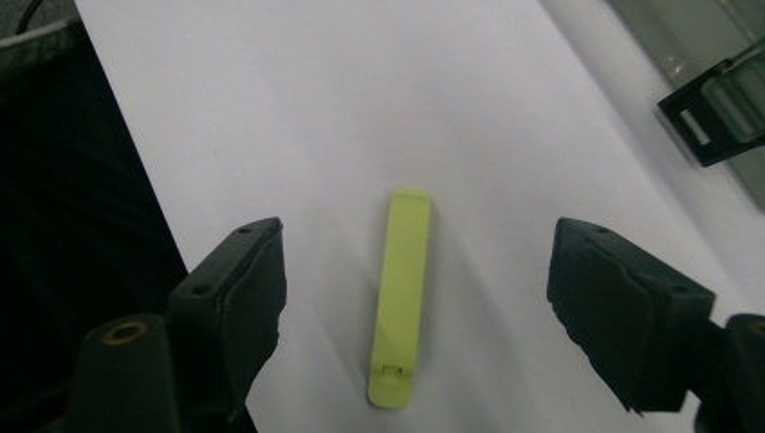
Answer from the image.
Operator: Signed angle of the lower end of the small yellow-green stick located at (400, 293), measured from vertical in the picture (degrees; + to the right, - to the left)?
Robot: -6
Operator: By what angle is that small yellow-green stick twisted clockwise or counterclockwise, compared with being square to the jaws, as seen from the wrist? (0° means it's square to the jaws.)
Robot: CW by 8 degrees
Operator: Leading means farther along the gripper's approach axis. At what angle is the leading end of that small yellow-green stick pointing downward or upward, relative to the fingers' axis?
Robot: Up by 62 degrees
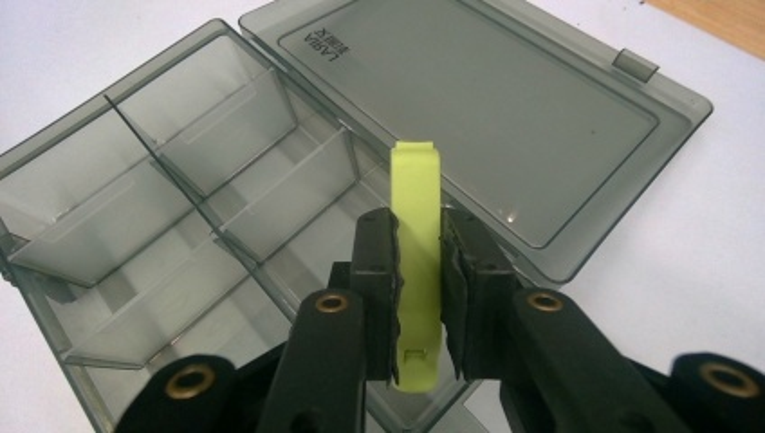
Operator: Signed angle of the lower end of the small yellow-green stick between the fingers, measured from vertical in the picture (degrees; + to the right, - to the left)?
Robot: 2
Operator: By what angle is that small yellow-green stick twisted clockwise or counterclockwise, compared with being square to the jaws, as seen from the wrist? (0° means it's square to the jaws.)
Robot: CCW by 3 degrees
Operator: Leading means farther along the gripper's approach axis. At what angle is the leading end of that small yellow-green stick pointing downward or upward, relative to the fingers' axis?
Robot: Up by 75 degrees
